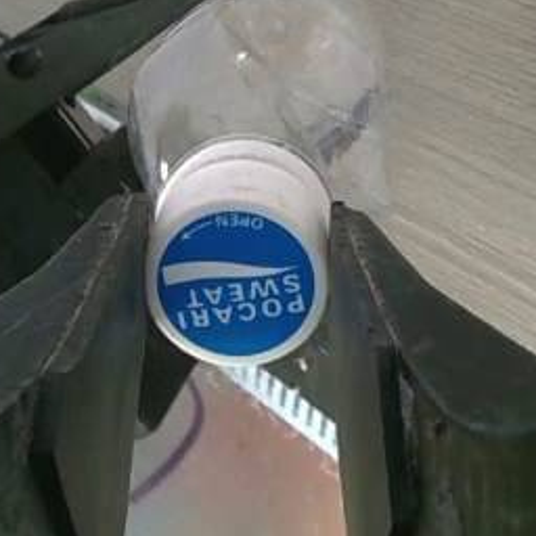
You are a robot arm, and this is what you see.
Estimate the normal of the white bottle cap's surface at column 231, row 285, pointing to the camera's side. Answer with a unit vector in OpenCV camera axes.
[-0.03, 0.42, -0.91]
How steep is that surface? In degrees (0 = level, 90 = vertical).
42 degrees.
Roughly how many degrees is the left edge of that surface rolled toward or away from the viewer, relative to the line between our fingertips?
Away by 2 degrees.
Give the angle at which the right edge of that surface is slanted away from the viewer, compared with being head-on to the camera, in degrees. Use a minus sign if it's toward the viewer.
-4
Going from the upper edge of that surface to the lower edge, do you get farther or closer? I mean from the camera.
Farther.
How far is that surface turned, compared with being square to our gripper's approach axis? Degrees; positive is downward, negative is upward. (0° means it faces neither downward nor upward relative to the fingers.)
-35
